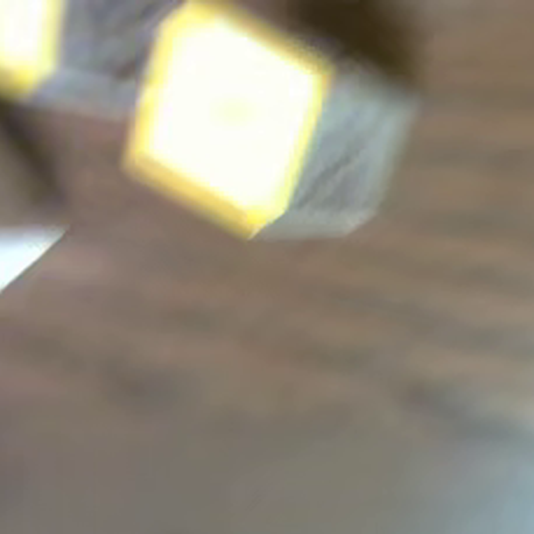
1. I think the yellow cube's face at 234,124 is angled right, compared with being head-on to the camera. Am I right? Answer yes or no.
no
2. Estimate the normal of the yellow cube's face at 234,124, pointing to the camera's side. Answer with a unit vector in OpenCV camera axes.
x=-0.62, y=0.09, z=-0.78
